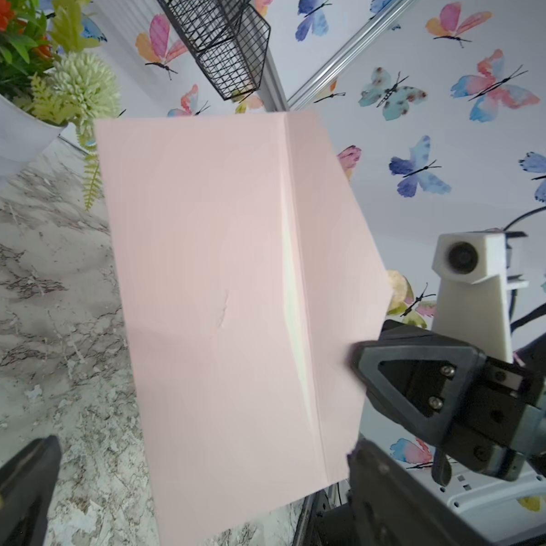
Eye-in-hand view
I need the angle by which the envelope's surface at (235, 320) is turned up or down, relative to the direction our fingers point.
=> 22° up
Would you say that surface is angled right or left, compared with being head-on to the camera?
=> Right
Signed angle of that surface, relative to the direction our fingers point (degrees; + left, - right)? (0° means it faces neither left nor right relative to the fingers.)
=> -24
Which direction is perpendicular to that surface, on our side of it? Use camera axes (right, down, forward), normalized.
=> [0.58, 0.07, -0.81]
